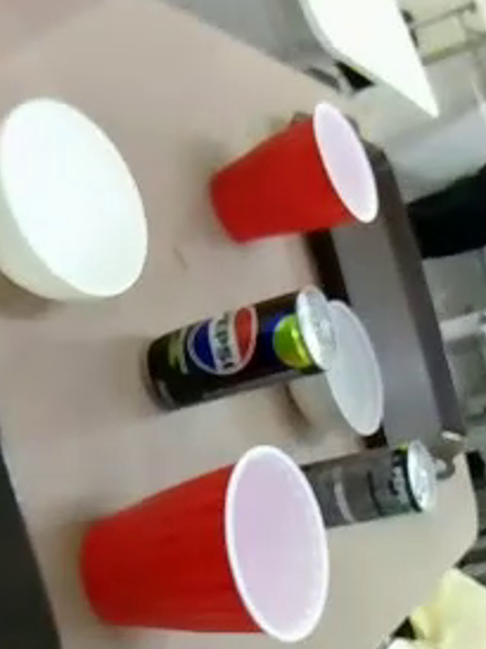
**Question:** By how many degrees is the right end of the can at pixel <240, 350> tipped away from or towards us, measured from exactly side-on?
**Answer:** towards us by 28 degrees

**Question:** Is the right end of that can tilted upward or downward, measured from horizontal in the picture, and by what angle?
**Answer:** upward by 16 degrees

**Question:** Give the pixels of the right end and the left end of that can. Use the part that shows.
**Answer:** <334, 325> and <147, 377>

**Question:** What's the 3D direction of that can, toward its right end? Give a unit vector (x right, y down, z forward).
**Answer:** (0.85, -0.26, -0.46)

